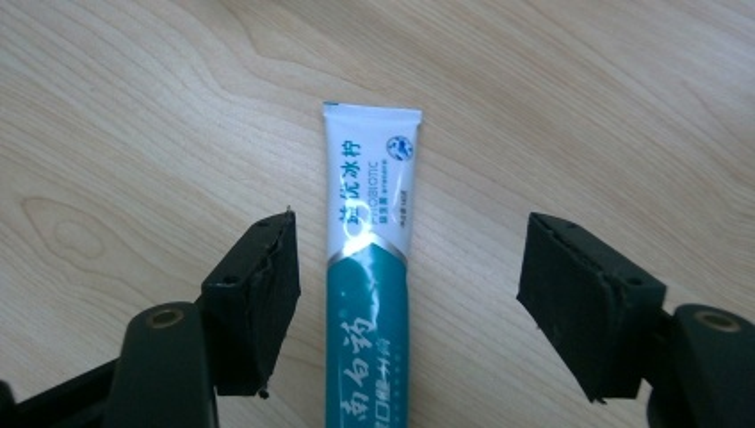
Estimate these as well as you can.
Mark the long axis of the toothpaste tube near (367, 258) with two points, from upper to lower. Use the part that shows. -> (370, 104) and (365, 427)
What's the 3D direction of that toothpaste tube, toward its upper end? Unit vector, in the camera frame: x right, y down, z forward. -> x=0.01, y=-0.96, z=0.28
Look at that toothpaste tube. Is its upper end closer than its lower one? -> no
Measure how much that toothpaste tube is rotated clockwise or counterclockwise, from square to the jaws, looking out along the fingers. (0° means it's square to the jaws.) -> 0 deg
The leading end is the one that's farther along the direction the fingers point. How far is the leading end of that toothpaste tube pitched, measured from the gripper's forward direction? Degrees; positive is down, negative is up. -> -56
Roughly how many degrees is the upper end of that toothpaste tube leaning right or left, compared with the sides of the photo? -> 1 deg right
